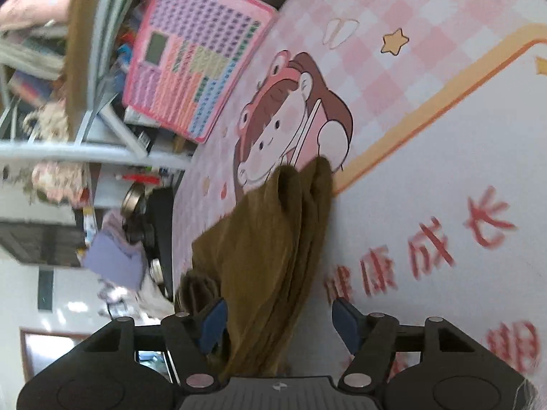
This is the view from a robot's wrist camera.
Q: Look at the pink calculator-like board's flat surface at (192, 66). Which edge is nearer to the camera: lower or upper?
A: upper
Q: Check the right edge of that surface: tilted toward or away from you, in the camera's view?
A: toward
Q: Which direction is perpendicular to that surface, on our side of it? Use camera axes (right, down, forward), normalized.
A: [-0.22, 0.70, -0.68]
